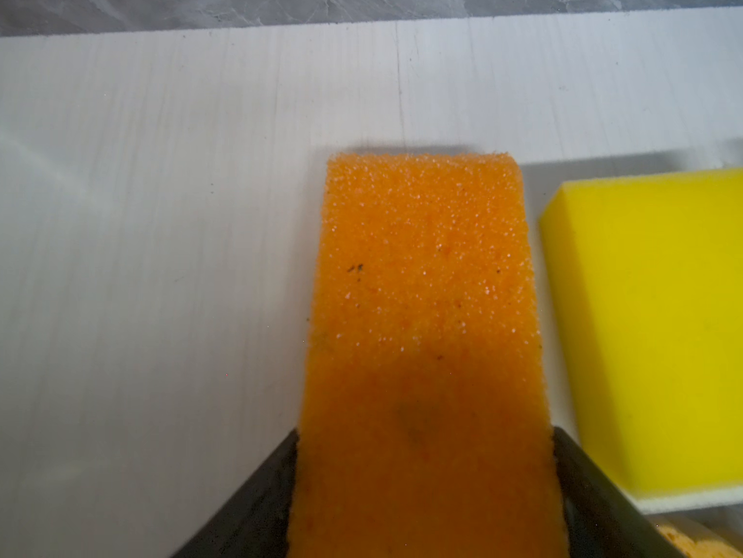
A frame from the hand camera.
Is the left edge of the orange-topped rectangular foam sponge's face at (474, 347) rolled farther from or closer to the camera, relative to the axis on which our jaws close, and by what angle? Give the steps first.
Normal (right, down, forward): [-0.16, -0.31, -0.94]
Line between the fingertips: [0.99, 0.00, -0.16]
Result: 1 degree farther.
